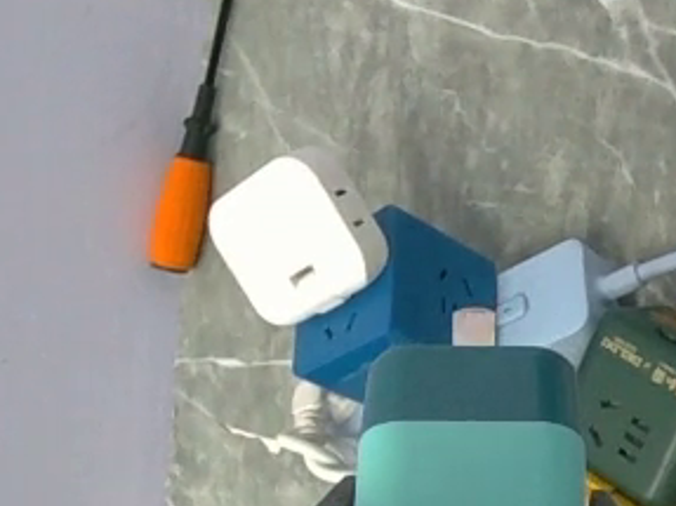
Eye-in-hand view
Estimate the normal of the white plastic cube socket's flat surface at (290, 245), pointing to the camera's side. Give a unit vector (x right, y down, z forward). [-0.55, 0.34, -0.76]
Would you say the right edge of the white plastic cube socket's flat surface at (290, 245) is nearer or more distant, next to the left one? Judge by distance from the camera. Nearer.
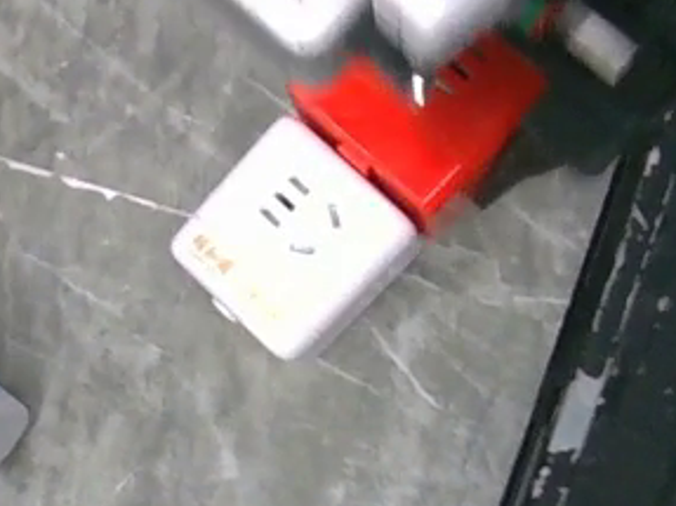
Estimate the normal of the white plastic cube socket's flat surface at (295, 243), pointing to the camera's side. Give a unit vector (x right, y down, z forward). [-0.07, -0.14, -0.99]
